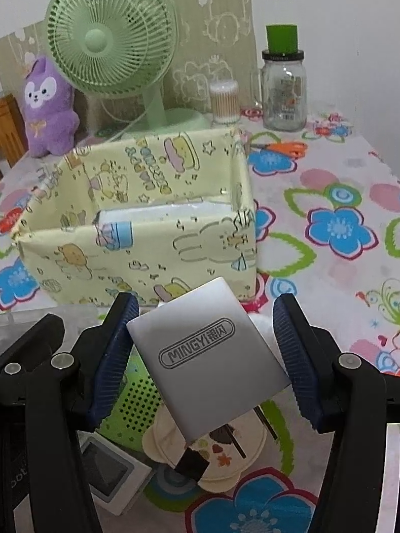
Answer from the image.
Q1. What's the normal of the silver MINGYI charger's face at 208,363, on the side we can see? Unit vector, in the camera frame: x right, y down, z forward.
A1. (-0.04, -0.41, -0.91)

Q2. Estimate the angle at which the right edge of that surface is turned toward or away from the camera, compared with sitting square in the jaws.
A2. 1° toward

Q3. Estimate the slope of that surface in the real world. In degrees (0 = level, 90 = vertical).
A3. 19°

